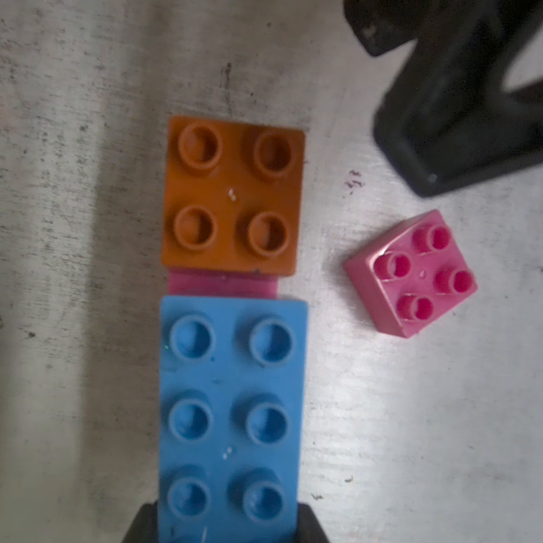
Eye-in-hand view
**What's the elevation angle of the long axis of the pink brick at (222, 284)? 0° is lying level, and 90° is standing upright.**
3 deg

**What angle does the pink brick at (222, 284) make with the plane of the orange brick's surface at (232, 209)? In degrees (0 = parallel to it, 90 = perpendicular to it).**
1 deg

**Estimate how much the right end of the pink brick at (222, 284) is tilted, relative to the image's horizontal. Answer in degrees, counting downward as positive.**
4

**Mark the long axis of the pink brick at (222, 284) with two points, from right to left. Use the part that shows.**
(277, 288) and (168, 281)

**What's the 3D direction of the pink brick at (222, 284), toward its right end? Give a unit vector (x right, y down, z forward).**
x=0.99, y=0.07, z=0.15

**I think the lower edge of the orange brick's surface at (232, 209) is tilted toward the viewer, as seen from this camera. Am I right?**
Yes

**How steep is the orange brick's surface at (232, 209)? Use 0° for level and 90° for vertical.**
3 deg

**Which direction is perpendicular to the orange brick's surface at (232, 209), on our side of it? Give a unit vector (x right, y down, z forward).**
x=0.17, y=-0.08, z=-0.98

